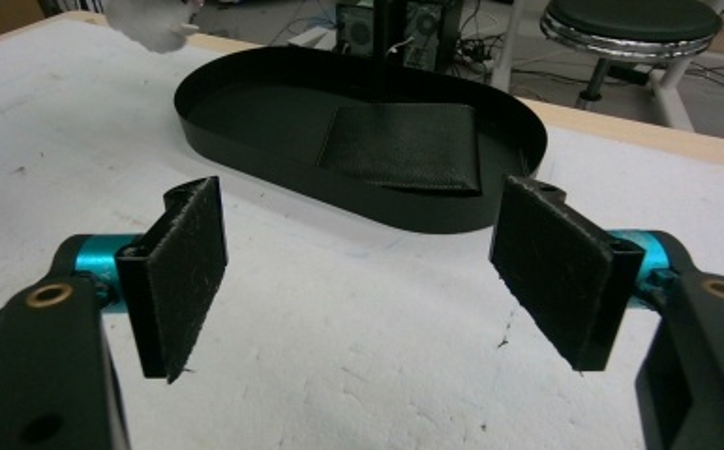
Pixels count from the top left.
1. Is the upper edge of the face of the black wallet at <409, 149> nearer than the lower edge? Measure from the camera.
no
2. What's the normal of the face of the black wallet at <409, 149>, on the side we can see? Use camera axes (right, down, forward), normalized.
(-0.06, -0.68, -0.73)
